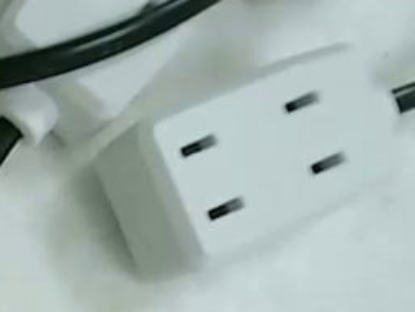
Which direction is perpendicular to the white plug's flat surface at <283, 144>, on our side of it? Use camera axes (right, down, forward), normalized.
x=0.49, y=-0.31, z=-0.82

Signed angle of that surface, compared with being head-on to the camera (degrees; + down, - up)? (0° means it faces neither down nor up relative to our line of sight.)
-22

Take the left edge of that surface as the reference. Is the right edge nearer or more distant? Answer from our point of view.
more distant

